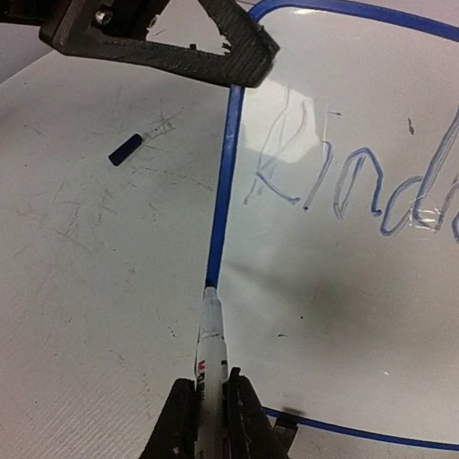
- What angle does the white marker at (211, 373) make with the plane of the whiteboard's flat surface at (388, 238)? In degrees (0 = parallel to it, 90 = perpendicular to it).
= 71 deg
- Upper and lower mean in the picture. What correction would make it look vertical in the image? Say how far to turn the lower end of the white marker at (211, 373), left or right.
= turn it right by 1 deg
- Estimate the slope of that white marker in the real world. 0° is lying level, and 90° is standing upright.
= 33 deg
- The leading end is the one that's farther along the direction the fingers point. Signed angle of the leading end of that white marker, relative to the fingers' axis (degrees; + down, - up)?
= 5
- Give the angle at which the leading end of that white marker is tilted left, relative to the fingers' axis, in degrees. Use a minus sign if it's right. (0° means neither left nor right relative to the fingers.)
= -1
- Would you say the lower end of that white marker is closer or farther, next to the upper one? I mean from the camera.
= closer
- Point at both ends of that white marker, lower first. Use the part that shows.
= (210, 458) and (212, 287)
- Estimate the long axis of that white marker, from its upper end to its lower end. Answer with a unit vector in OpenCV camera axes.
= x=0.04, y=0.39, z=-0.92
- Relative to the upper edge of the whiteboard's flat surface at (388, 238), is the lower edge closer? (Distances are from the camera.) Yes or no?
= no
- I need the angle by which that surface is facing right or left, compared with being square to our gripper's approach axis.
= left by 20 deg
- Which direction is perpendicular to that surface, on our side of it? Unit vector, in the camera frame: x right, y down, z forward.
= x=-0.29, y=0.35, z=-0.89
